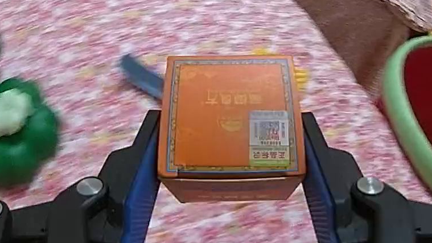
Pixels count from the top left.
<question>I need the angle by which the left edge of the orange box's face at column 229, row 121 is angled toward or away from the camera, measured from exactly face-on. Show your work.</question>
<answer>Normal (right, down, forward): (-0.06, -0.38, -0.92)
Result: Away from the camera by 2°.</answer>
